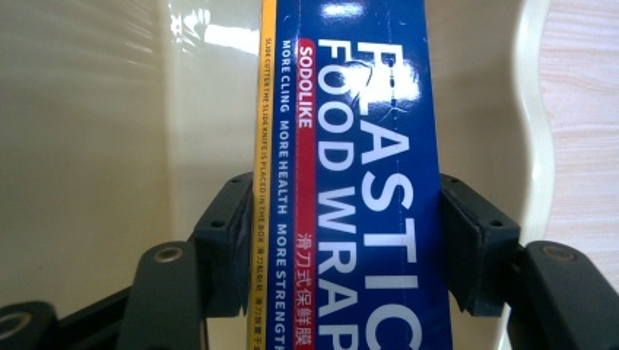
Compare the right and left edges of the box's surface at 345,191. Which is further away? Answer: Right.
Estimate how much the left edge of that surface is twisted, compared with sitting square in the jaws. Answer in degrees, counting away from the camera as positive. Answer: -4
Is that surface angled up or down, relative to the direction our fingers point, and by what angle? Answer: Up by 28°.
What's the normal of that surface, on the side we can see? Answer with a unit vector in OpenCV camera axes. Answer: (0.07, -0.18, -0.98)
